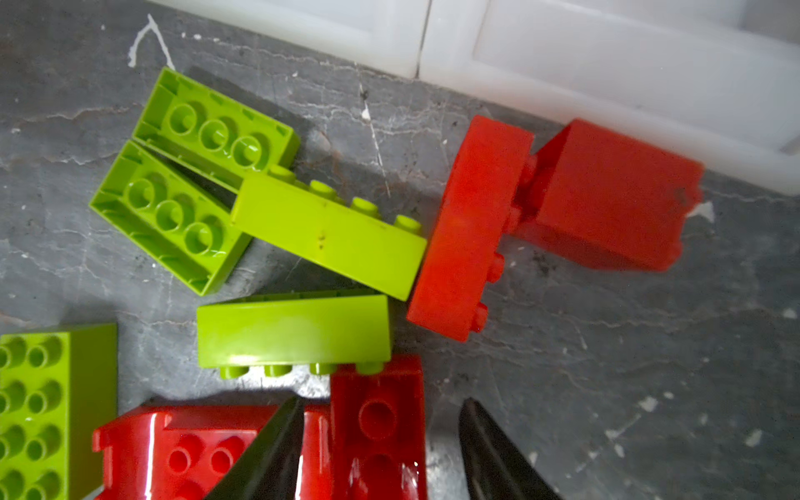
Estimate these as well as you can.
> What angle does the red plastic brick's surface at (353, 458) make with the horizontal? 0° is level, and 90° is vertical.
2°.
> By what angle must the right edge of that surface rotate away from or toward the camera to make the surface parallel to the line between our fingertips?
Turn it away from the camera by 5°.
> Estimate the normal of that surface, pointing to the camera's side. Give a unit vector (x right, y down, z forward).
x=-0.02, y=-0.03, z=-1.00
